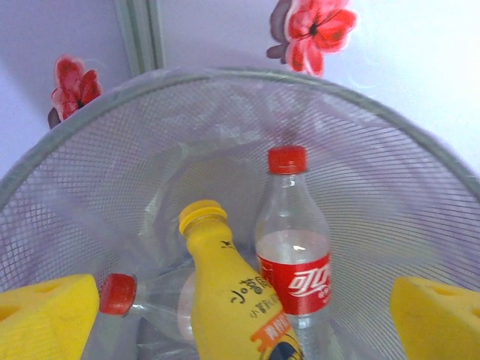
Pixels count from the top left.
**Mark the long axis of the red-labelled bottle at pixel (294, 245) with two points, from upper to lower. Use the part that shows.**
(279, 146) and (311, 359)

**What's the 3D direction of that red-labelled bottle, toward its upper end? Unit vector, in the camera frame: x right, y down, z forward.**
(-0.15, -0.99, 0.00)

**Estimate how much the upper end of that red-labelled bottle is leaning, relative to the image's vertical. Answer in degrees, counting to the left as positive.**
8

